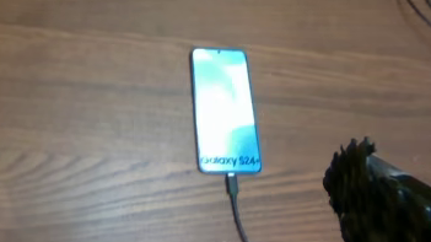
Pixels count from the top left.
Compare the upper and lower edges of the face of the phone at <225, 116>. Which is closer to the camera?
the lower edge

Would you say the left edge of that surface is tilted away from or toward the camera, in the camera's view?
toward the camera

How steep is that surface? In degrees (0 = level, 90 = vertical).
1°

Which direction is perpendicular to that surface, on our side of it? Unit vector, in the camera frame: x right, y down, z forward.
x=0.31, y=-0.25, z=-0.92

